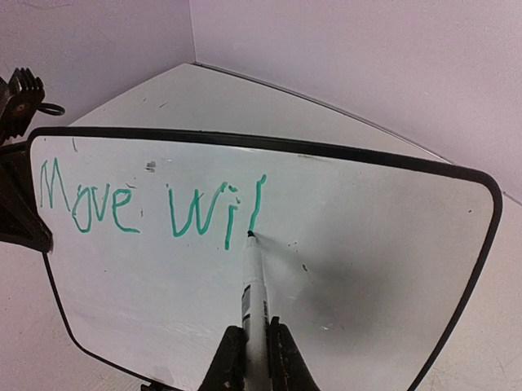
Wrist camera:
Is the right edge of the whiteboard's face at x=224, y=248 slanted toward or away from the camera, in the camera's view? Toward.
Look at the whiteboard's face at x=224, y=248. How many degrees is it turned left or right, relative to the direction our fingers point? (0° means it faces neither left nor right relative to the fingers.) 12° left.
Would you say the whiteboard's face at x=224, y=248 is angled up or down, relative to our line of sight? Down.
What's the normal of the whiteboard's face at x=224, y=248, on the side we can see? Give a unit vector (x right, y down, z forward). (-0.18, 0.27, -0.94)
